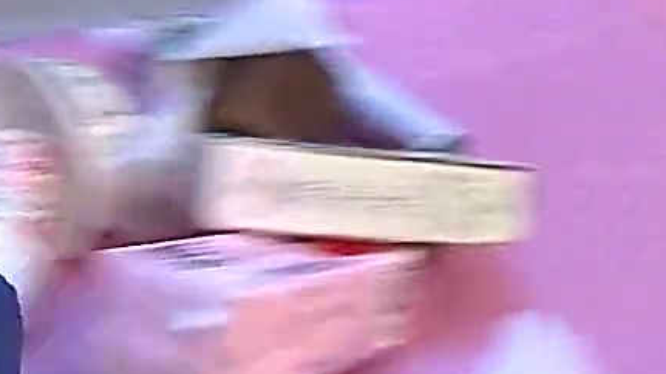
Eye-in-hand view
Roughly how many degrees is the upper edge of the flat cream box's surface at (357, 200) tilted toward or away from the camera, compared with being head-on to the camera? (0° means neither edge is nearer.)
away by 2 degrees
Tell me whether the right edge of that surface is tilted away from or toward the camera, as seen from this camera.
away
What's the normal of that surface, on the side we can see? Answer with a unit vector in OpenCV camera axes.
x=0.27, y=-0.05, z=-0.96
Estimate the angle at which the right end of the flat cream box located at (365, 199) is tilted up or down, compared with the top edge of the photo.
down by 5 degrees
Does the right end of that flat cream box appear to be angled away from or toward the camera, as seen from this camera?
away
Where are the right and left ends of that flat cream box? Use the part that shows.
(534, 211) and (196, 182)
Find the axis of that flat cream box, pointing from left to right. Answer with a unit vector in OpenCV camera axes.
x=0.96, y=0.09, z=0.26
